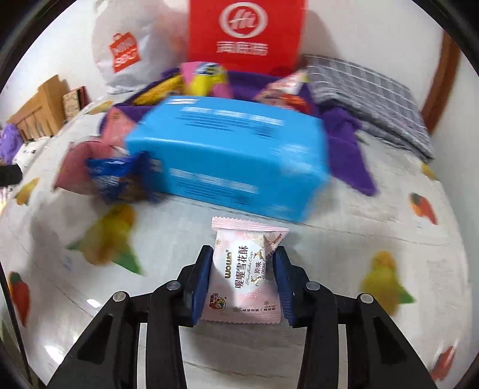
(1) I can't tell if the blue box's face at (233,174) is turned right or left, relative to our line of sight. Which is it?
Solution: Left.
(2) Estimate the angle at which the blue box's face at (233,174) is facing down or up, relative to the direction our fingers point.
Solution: Down by 31°.
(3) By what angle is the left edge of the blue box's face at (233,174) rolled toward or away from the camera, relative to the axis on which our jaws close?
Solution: Away from the camera by 12°.
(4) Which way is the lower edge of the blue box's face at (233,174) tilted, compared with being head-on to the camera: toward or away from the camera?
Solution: Away from the camera.
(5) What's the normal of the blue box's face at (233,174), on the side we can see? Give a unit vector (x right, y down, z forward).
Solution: [-0.21, 0.67, -0.72]
